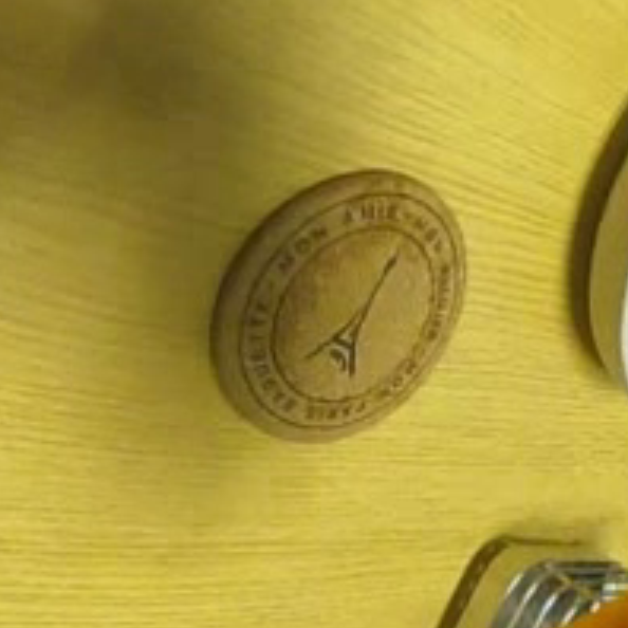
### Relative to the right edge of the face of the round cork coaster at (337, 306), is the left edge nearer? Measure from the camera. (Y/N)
Y

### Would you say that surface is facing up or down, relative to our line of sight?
Down

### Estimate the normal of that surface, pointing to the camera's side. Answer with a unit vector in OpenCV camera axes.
(0.57, 0.42, -0.70)

